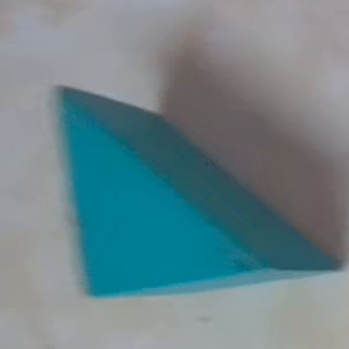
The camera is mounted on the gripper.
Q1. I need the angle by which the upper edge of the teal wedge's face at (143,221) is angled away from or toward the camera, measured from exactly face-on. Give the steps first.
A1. Normal (right, down, forward): x=-0.59, y=-0.11, z=-0.80
Result: away by 5 deg

